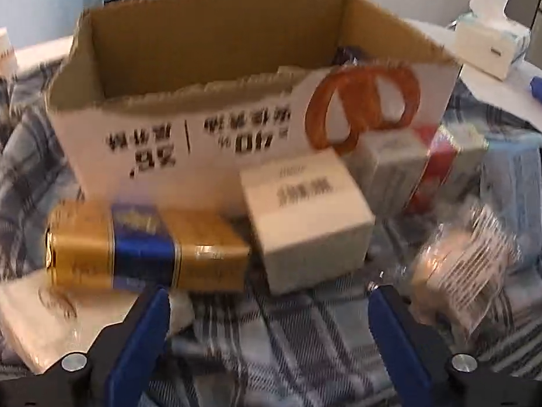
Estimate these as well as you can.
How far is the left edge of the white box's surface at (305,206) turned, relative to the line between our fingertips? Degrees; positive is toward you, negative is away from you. -4
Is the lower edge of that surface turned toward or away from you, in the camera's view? toward
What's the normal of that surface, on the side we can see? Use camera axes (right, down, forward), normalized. x=-0.04, y=-0.61, z=-0.79
